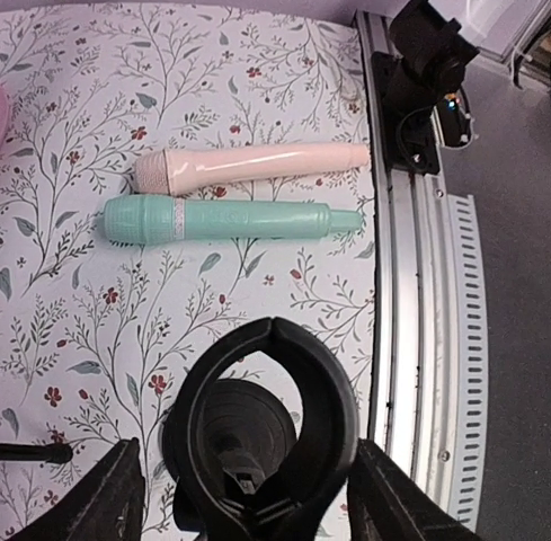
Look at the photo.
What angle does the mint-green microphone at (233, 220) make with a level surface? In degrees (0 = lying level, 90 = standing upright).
6°

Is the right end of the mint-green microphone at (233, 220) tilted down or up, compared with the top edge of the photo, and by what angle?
Down by 1°

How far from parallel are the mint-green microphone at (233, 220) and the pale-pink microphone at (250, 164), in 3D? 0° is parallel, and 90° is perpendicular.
11°

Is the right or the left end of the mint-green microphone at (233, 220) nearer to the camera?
Left

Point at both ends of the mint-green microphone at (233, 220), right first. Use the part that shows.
(362, 224) and (104, 219)

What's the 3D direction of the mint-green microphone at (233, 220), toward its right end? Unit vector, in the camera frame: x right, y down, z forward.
x=0.96, y=-0.01, z=0.26

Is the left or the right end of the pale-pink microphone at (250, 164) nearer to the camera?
Left

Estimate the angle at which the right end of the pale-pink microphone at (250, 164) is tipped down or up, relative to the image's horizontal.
Up by 6°

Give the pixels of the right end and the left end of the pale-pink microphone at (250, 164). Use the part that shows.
(369, 155) and (131, 179)

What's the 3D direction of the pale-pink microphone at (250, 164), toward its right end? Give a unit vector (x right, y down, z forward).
x=0.93, y=-0.18, z=0.33

